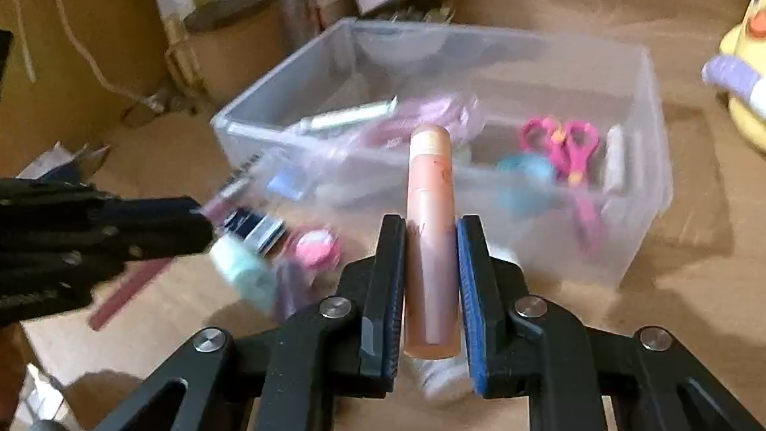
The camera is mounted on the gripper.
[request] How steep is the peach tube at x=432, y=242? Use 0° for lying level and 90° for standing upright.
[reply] 5 deg
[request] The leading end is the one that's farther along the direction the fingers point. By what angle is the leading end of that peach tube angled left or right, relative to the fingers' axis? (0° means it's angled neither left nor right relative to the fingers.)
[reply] 0 deg
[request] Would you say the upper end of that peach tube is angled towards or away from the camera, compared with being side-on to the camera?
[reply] Away from the camera
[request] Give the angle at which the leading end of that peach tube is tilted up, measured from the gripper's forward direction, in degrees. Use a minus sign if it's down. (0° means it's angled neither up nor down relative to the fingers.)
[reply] 26
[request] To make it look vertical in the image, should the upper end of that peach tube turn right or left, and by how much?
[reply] Turn it 1 deg right
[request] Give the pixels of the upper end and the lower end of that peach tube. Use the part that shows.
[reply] x=430, y=124 and x=433, y=360
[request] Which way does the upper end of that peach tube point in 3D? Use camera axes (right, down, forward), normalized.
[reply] x=0.07, y=-0.80, z=0.60
